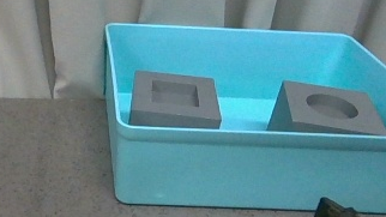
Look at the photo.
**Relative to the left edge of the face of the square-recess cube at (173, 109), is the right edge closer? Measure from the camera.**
No.

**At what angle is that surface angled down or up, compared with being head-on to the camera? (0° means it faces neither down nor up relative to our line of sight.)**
Up by 60 degrees.

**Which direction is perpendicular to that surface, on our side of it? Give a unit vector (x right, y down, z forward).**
[0.20, -0.85, -0.49]

